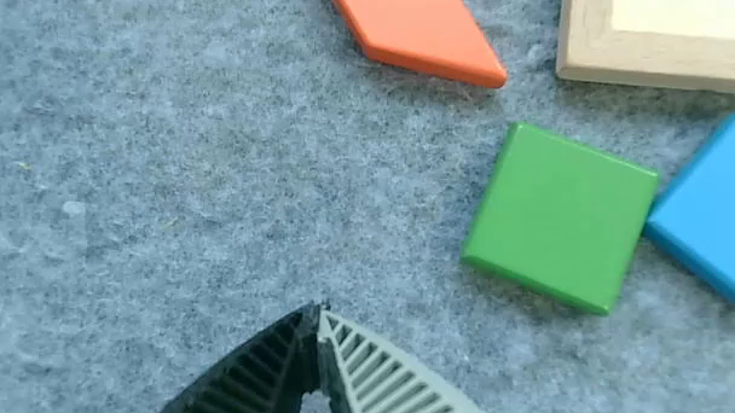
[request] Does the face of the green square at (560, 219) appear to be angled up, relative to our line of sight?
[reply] yes
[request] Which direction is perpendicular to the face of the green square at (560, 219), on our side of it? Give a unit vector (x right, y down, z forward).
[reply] [-0.02, -0.16, -0.99]
